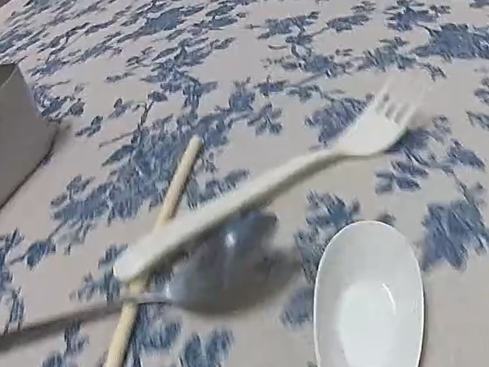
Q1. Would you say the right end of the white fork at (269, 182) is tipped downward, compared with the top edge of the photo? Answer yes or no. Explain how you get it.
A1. Ends: right (432, 107); left (115, 275)
Result: No.

